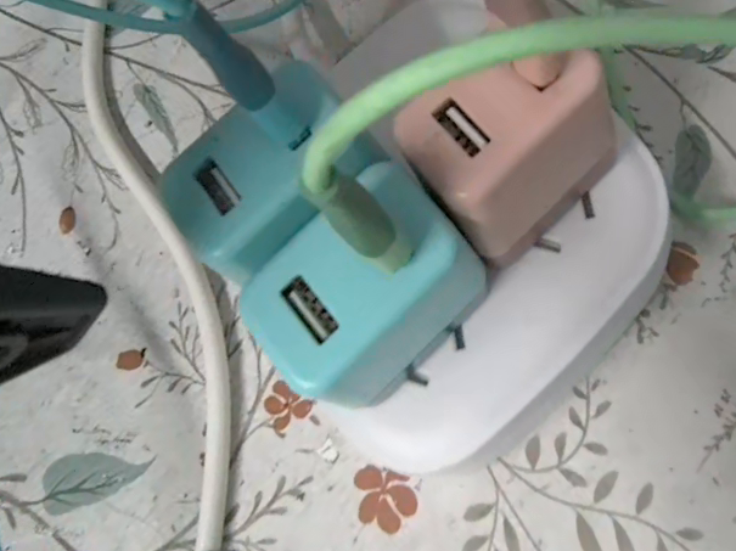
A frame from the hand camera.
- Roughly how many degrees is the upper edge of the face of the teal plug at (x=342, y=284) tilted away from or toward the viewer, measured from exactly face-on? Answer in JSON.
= {"direction": "away", "degrees": 9}
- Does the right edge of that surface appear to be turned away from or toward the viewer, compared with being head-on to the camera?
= toward
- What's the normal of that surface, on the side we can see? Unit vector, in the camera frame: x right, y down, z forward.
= (-0.28, -0.15, -0.95)
